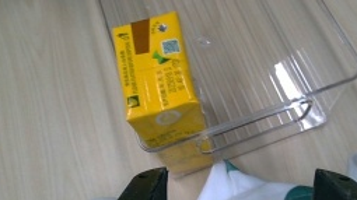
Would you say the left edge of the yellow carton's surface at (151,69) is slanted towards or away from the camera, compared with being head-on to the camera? Away.
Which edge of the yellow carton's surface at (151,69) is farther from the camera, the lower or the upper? Upper.
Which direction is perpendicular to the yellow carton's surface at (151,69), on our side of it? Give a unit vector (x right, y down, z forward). [-0.20, -0.48, -0.85]
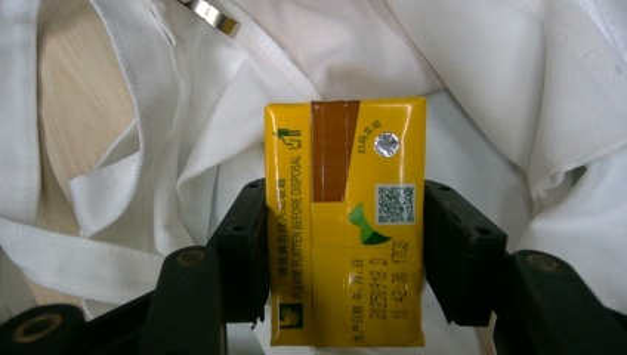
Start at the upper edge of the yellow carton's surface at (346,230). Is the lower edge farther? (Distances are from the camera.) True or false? True.
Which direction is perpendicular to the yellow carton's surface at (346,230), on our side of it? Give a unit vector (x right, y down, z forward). [-0.03, 0.10, -0.99]
